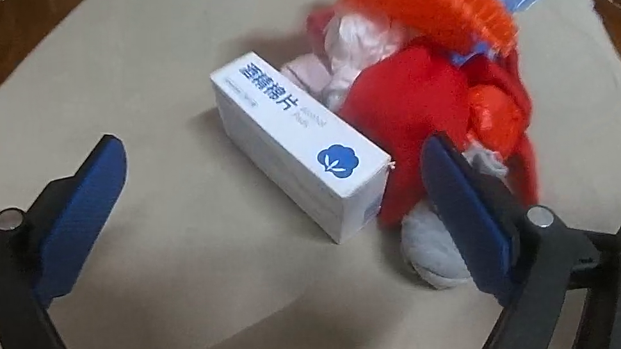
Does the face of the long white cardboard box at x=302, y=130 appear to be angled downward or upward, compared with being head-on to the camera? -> up
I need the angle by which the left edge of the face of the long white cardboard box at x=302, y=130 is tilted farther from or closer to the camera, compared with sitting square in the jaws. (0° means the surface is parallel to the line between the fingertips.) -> 7 degrees farther
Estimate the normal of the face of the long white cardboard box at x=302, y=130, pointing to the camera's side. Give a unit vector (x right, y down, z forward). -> x=-0.03, y=-0.50, z=-0.86
